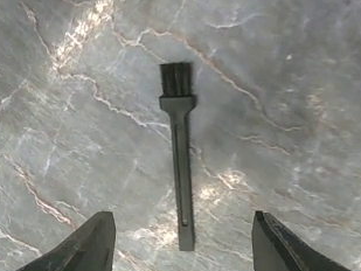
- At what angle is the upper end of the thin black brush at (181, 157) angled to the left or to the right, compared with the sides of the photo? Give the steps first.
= Ends: upper (175, 63); lower (187, 250)
Result: 3 deg left
